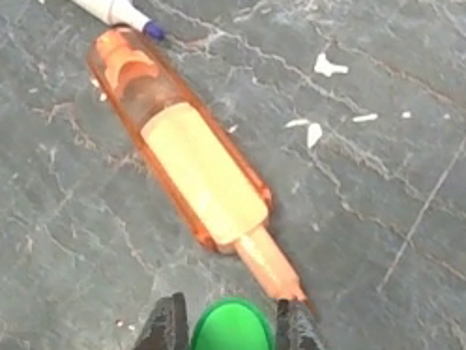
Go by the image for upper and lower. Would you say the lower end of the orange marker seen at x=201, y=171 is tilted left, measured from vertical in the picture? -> no
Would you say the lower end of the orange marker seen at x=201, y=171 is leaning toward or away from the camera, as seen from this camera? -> toward
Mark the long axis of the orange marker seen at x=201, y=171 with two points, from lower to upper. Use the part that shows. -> x=293, y=307 and x=106, y=32
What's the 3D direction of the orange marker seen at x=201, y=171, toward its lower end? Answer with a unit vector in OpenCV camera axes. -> (0.53, 0.77, -0.36)
